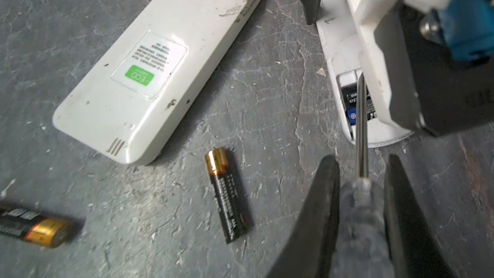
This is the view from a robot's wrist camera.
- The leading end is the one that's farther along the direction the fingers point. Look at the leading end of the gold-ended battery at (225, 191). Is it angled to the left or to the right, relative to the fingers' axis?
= Left.
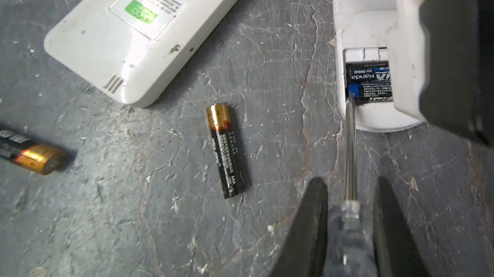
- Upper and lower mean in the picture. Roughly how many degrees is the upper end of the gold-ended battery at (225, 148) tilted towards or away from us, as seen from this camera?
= Away by 4°.
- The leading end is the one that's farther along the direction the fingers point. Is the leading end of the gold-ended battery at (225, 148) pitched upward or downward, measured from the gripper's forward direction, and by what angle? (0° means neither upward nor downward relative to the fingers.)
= Up by 47°.
